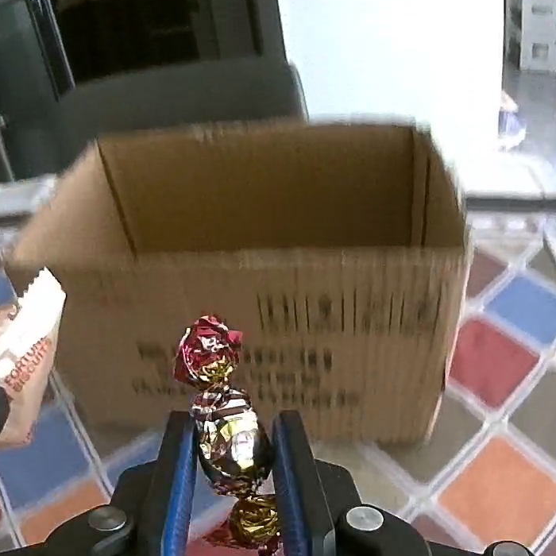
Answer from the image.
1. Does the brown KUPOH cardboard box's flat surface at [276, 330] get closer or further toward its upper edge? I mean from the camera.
Closer
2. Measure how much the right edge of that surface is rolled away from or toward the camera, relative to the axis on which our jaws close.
Toward by 10 deg
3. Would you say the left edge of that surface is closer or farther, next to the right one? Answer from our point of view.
Farther
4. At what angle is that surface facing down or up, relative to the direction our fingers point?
Down by 29 deg
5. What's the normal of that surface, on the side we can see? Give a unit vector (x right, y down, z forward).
x=-0.11, y=0.65, z=-0.75
